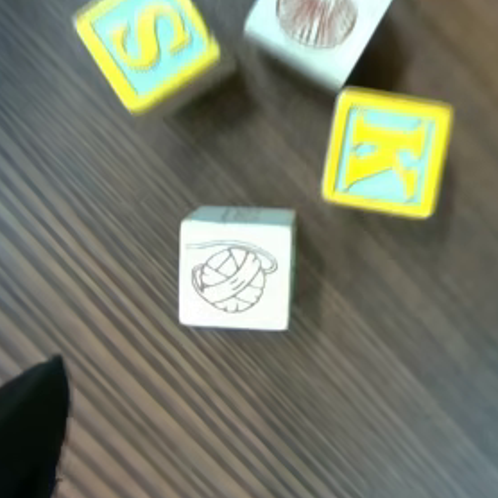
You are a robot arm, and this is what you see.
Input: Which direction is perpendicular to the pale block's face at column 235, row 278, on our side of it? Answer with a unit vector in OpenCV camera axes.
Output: (-0.11, 0.25, -0.96)
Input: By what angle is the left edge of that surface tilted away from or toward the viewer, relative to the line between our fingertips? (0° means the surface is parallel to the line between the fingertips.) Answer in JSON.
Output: {"direction": "away", "degrees": 1}
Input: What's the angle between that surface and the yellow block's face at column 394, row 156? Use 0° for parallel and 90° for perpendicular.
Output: 2 degrees.
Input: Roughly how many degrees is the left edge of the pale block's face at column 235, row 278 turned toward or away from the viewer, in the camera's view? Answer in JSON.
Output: {"direction": "away", "degrees": 8}
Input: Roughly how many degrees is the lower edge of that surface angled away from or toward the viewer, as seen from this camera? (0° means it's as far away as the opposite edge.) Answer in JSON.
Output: {"direction": "away", "degrees": 17}
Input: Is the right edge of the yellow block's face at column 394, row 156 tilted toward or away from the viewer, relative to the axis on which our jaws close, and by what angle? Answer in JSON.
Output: {"direction": "toward", "degrees": 3}
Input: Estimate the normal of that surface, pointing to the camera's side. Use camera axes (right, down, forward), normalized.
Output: (-0.15, 0.23, -0.96)
